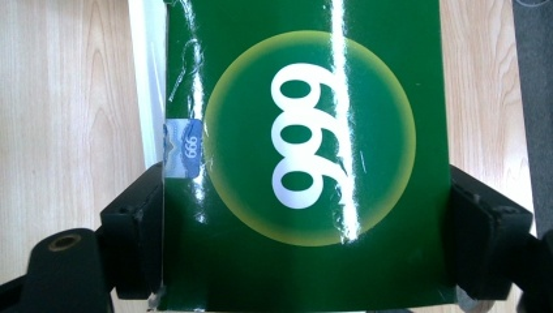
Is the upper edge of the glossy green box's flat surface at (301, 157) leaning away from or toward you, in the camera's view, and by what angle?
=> 1° away
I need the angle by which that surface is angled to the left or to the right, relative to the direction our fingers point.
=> 1° right
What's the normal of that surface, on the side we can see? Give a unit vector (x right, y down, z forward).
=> [0.02, -0.02, -1.00]
